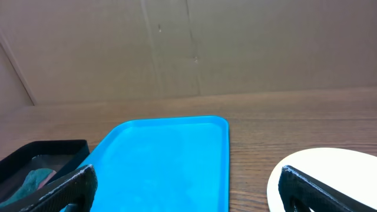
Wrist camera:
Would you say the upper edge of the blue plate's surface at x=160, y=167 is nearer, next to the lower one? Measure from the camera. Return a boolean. false
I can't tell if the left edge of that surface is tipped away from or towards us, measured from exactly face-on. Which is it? away from us
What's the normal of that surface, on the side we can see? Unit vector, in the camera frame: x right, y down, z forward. (-0.18, -0.89, -0.42)
